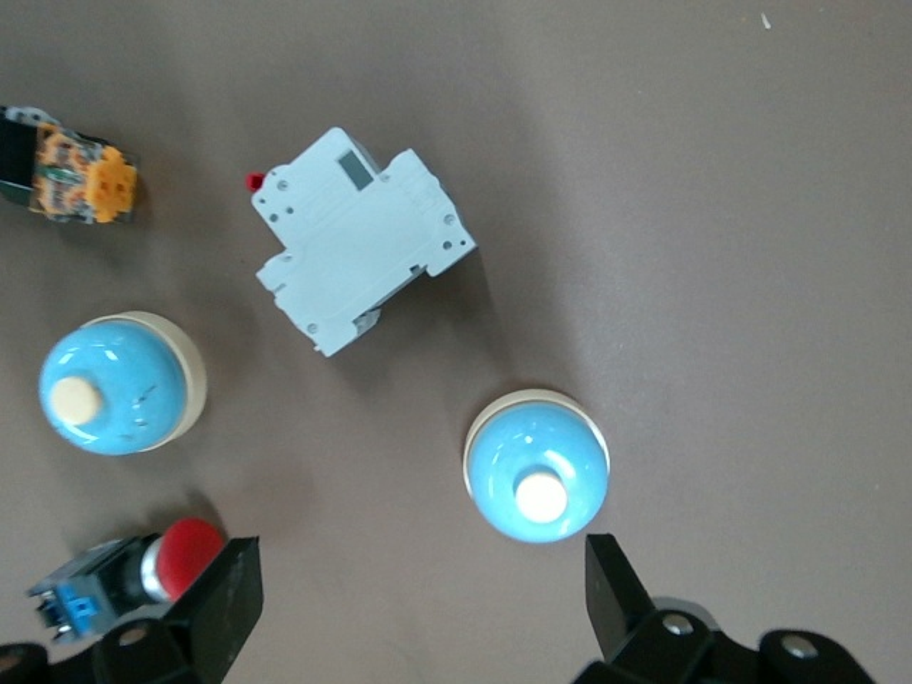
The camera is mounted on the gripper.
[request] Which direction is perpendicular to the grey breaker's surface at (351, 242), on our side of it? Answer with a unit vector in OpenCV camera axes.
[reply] [-0.08, 0.16, -0.98]
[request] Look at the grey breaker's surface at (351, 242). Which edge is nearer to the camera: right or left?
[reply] The right edge
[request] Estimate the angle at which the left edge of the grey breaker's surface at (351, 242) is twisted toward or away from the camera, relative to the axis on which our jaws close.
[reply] 5° away from the camera
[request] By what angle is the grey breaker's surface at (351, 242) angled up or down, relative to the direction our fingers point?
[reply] 3° down
